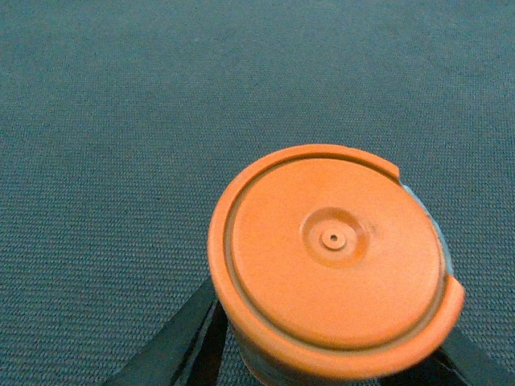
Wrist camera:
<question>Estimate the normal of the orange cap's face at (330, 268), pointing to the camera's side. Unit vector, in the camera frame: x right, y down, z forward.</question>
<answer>x=0.01, y=-0.46, z=-0.89</answer>
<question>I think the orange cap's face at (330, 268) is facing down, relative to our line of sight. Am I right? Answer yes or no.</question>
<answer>No.</answer>
